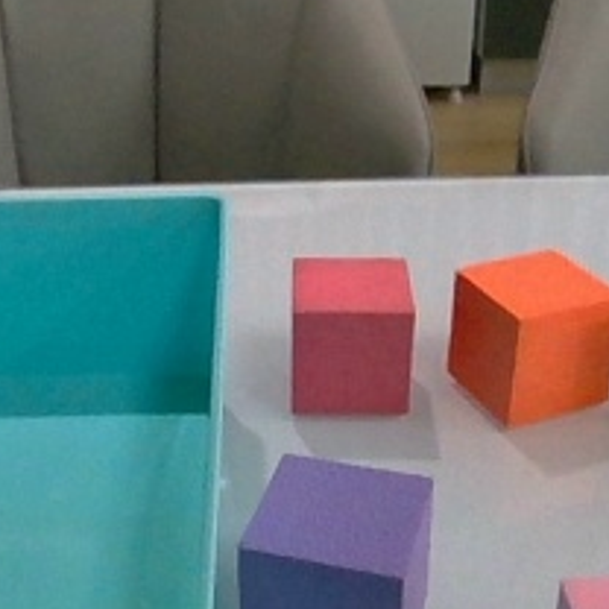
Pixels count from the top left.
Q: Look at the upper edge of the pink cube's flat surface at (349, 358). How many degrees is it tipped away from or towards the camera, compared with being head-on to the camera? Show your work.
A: Normal (right, down, forward): x=0.01, y=0.49, z=-0.87
Result: 32° towards
